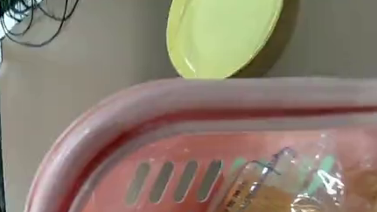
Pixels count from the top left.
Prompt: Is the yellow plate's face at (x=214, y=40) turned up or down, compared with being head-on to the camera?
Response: Up

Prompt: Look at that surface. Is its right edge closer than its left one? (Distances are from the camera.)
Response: Yes

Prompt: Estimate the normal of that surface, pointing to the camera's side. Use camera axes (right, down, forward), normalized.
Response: [-0.63, -0.15, -0.76]

